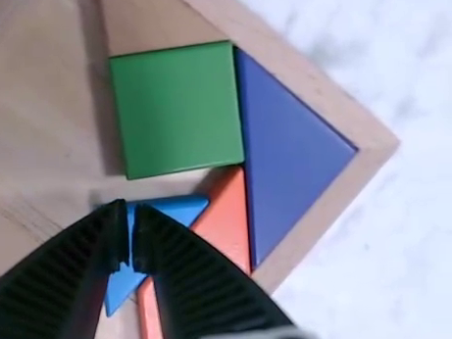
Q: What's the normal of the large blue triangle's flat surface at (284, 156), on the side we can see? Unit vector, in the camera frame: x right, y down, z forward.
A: [0.26, 0.20, -0.94]
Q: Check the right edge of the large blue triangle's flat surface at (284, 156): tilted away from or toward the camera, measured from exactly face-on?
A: Away.
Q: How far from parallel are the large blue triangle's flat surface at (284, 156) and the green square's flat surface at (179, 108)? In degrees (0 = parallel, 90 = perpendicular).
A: 1 degree.
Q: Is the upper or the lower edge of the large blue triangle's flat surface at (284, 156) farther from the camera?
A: Lower.
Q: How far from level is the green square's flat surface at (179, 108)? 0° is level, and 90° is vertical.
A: 1 degree.
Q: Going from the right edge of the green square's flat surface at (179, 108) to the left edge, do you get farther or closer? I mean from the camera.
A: Closer.
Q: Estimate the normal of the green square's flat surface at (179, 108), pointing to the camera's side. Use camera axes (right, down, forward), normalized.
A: [0.24, 0.20, -0.95]
